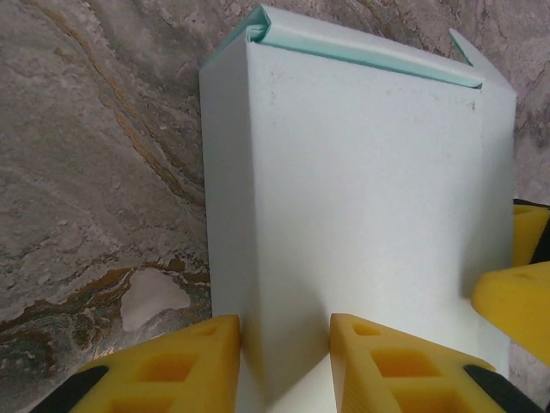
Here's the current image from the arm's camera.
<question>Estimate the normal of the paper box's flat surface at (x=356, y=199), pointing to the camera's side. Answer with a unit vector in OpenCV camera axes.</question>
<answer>[0.52, 0.04, -0.85]</answer>
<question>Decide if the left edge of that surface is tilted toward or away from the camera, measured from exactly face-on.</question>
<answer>Toward the camera.</answer>
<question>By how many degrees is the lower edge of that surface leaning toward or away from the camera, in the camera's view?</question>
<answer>Away from the camera by 2°.</answer>
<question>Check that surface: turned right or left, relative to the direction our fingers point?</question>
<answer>Right.</answer>
